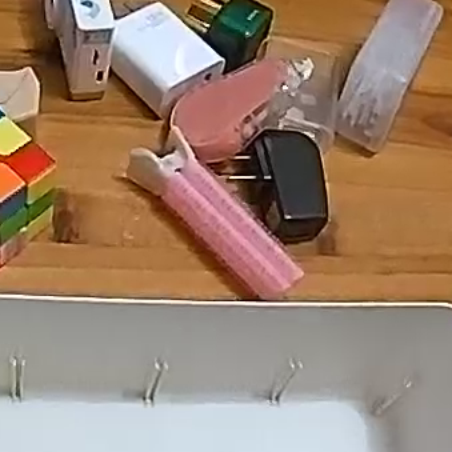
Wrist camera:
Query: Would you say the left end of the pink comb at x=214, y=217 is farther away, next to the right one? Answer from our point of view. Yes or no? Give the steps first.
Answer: Ends: left x=139, y=143; right x=289, y=291
Axis, right to left (right, down, forward): [-0.69, -0.69, 0.22]
Result: Yes.
